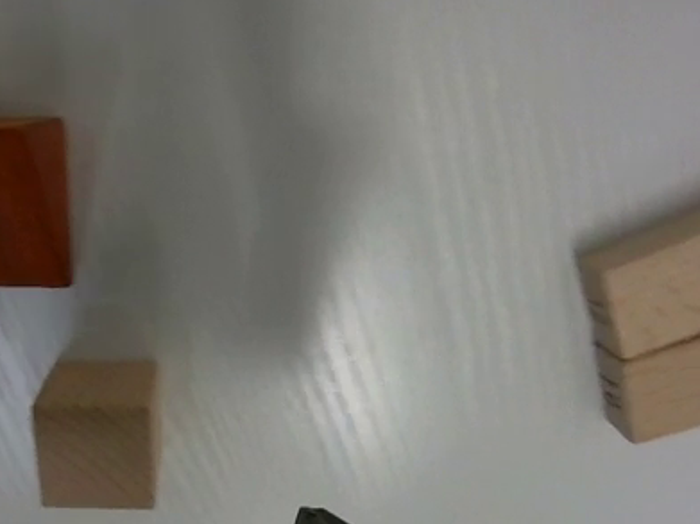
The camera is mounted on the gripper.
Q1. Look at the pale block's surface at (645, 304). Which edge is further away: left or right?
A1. right

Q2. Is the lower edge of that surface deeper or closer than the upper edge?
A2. deeper

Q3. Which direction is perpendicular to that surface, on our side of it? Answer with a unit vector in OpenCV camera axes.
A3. [0.19, 0.26, -0.95]

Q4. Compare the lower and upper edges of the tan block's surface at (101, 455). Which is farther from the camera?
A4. lower

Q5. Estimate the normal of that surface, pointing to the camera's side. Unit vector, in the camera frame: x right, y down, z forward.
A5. [0.18, 0.23, -0.96]

